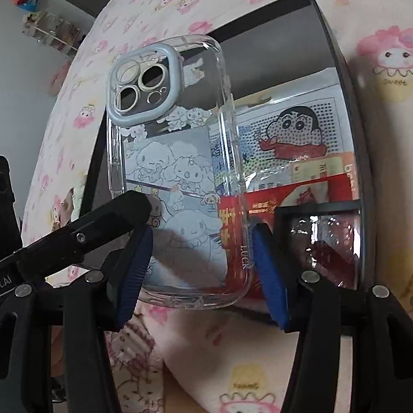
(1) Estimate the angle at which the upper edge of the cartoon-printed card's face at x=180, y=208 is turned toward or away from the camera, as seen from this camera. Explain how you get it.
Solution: Normal (right, down, forward): (-0.24, 0.05, -0.97)
Result: 3 degrees toward the camera
